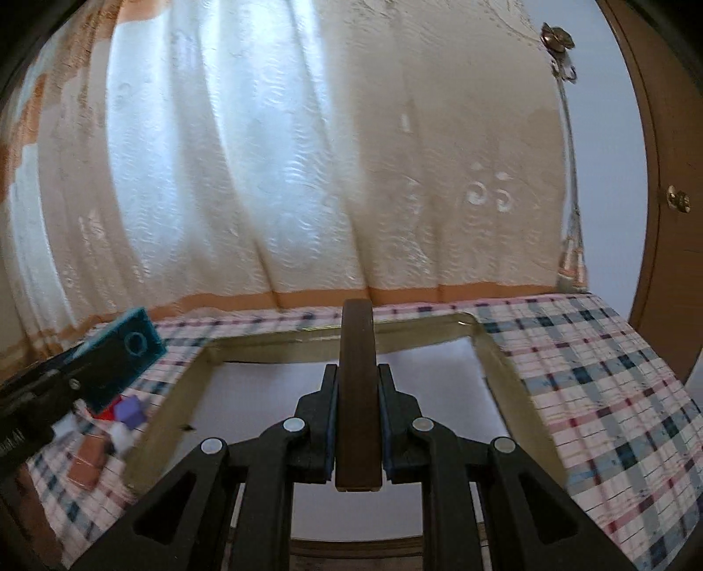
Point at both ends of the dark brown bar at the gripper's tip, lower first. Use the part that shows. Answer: [360, 491] and [358, 299]
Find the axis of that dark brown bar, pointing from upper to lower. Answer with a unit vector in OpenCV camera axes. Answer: (-0.01, 0.56, -0.83)
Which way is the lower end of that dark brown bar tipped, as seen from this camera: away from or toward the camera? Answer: Toward
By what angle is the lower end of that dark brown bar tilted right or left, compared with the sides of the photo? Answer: 1° right
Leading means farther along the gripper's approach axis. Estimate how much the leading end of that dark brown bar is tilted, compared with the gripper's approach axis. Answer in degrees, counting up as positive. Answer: 23
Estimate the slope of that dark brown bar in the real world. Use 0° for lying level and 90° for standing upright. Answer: 9°
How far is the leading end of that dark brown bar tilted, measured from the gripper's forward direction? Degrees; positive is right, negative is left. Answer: 0
